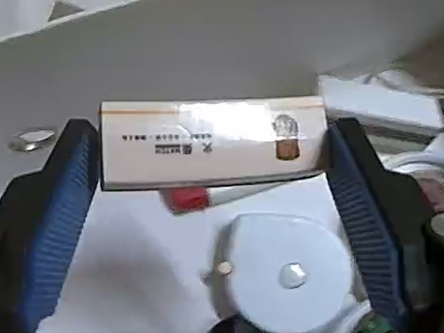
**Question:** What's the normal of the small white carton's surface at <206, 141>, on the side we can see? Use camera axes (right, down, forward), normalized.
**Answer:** [0.21, -0.01, -0.98]

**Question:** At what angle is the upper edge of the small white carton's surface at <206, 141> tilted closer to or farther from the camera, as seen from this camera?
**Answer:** Farther by 3 degrees.

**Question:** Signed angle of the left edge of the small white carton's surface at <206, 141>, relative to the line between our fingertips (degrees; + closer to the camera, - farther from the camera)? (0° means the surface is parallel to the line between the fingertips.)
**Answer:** 10

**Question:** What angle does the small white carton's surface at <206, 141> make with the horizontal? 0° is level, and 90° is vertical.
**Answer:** 16 degrees.

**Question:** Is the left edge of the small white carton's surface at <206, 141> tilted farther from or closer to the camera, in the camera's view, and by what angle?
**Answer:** Closer by 11 degrees.

